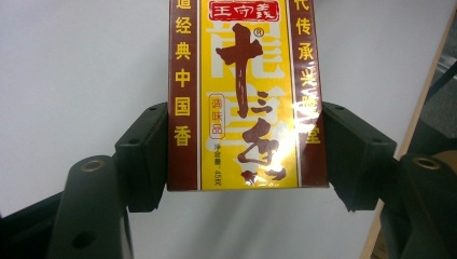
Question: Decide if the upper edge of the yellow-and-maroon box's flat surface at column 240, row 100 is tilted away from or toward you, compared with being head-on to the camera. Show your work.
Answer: Normal (right, down, forward): [0.04, -0.17, -0.99]
Result: Away.

